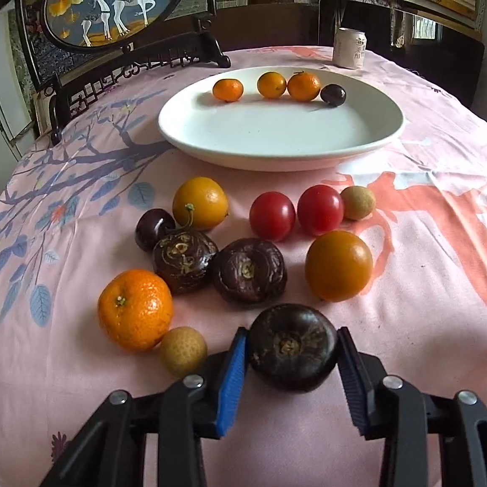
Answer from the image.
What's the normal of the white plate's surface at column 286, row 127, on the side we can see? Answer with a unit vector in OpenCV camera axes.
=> x=-0.12, y=-0.58, z=-0.81
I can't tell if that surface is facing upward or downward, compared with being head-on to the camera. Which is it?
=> up
